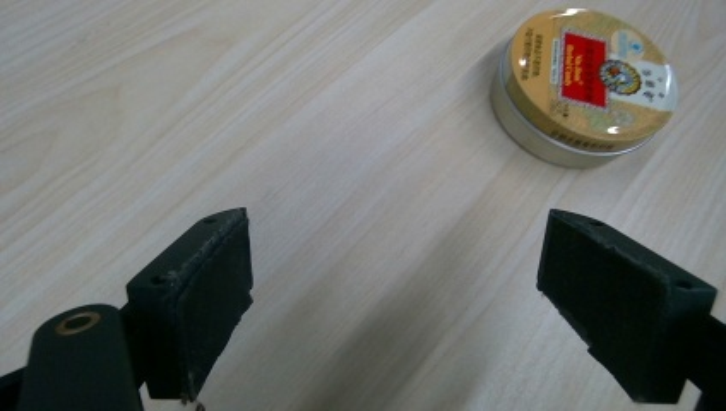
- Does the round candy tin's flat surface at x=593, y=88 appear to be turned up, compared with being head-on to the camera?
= yep
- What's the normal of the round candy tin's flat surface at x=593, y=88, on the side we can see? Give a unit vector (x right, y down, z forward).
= [0.06, -0.37, -0.93]
